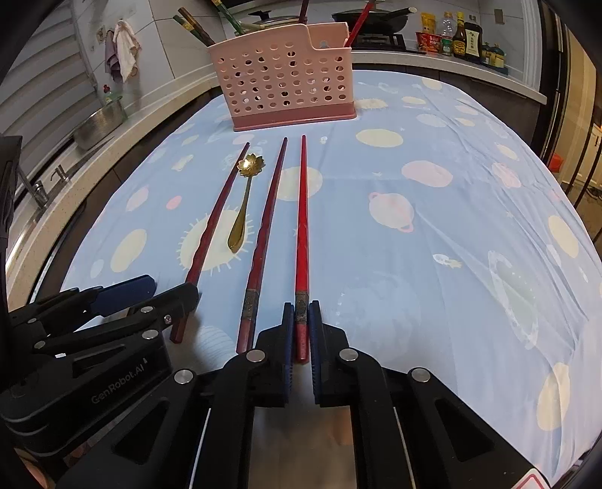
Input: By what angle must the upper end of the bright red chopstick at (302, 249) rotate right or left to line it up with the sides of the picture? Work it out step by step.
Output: Ends: upper (304, 135); lower (301, 363)
Result: Turn it 1 deg left.
